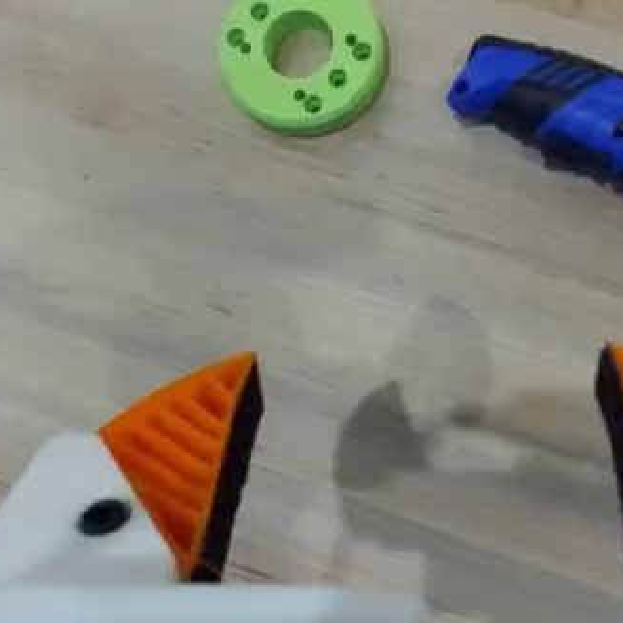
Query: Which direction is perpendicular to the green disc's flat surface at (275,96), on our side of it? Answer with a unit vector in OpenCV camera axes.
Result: [-0.22, -0.11, -0.97]
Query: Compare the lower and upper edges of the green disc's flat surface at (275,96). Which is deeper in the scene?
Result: upper
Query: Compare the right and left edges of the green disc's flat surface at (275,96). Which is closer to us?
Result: right
